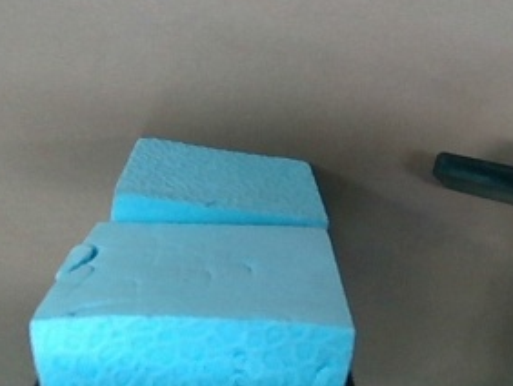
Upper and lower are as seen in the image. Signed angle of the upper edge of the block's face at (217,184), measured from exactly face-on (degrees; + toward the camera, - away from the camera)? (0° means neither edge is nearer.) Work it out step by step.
Normal (right, down, forward): [0.13, -0.94, -0.31]
Result: -72
